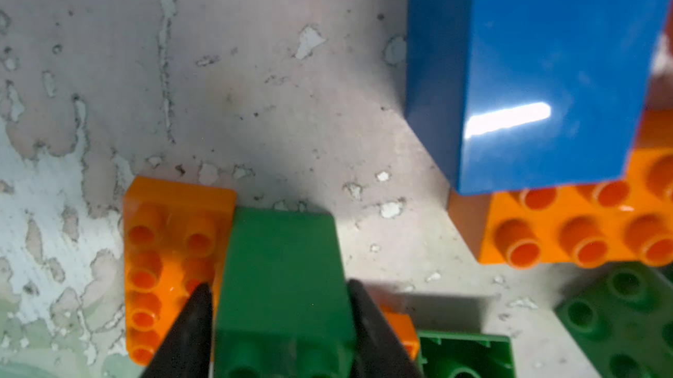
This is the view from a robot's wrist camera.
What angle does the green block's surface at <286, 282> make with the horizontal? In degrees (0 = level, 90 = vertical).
85 degrees
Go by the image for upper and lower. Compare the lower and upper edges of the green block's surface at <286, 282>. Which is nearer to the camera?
lower
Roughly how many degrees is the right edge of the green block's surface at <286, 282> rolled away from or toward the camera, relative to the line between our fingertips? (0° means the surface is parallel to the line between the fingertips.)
5 degrees away
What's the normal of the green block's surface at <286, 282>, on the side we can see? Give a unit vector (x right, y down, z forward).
[0.15, -0.86, -0.50]
